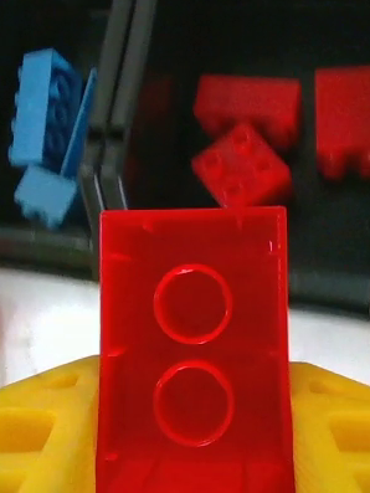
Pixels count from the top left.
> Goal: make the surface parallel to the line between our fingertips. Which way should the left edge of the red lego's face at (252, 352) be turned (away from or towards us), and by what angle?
Turn it 10° towards us.
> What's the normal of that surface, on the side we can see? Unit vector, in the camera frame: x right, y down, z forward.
x=-0.20, y=-0.08, z=-0.98
